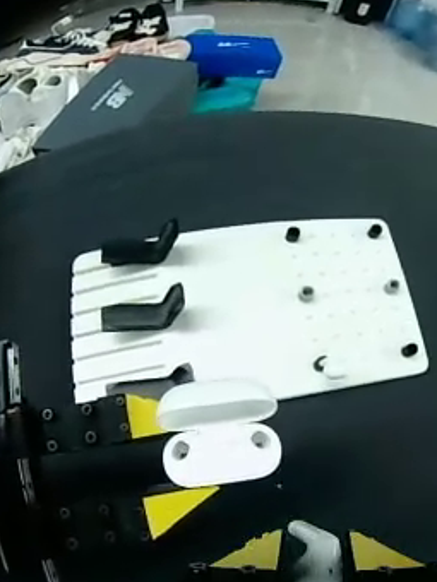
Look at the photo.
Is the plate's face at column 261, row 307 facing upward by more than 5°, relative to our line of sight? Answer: Yes
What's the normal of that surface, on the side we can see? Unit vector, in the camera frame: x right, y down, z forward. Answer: x=-0.03, y=-0.41, z=-0.91
